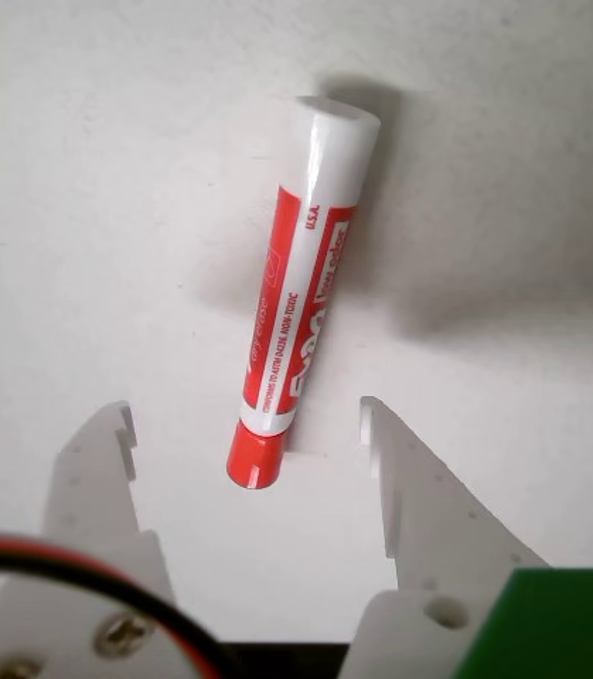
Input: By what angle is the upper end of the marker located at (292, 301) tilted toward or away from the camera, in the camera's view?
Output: Toward by 37 deg
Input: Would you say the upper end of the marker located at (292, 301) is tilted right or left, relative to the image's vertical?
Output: Right
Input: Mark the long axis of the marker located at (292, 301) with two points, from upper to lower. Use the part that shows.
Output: (337, 102) and (249, 488)
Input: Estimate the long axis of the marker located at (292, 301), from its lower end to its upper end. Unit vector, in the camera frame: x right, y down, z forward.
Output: [0.19, -0.79, -0.58]
